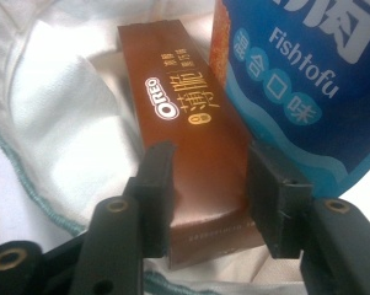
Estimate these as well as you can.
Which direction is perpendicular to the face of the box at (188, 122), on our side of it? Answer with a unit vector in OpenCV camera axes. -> (-0.01, -0.64, -0.77)
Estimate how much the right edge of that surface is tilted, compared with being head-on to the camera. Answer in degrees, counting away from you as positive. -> 0
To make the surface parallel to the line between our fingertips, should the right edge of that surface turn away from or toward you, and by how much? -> Turn it 1° away from me
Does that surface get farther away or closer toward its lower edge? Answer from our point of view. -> Closer
